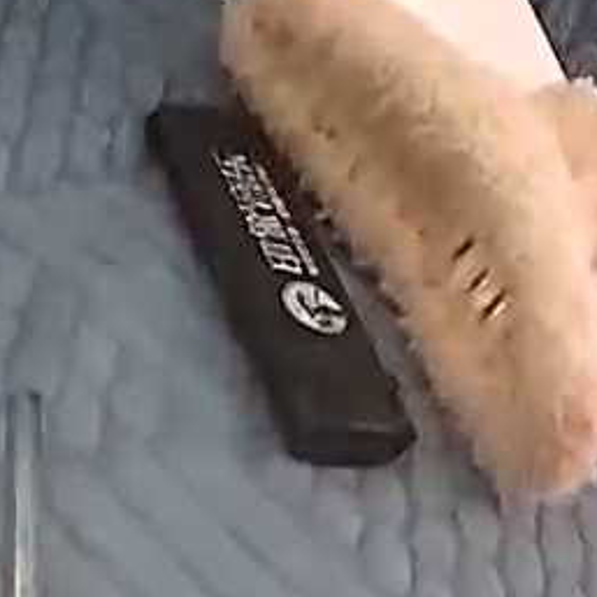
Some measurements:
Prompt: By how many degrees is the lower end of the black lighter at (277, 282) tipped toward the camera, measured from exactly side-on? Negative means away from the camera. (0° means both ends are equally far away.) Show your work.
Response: Ends: lower (371, 475); upper (180, 91)
Axis, upper to lower (right, down, forward): [0.35, 0.72, -0.60]
Result: 39

